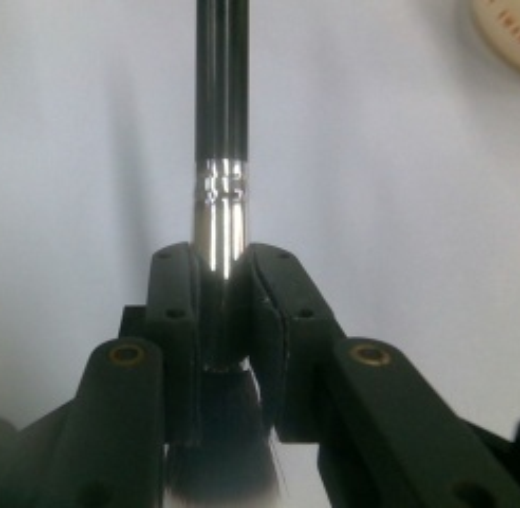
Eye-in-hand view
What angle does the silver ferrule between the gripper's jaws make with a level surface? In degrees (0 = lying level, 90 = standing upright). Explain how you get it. Ends: upper (223, 159); lower (219, 277)
Axis, lower to upper (right, down, forward): [0.05, -0.98, -0.18]
Up: [0.16, -0.31, -0.94]
Result: 29°
